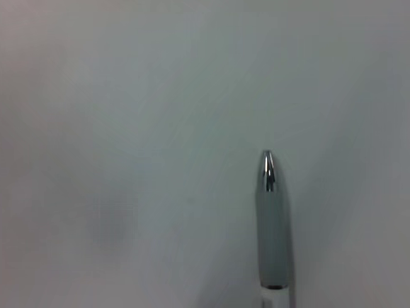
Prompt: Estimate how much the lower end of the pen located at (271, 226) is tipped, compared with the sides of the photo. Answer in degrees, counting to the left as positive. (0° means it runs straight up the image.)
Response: -4

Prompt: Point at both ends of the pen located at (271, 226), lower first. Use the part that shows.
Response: (277, 307) and (266, 150)

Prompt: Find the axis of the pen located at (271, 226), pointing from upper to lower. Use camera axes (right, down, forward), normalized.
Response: [0.06, 1.00, -0.01]

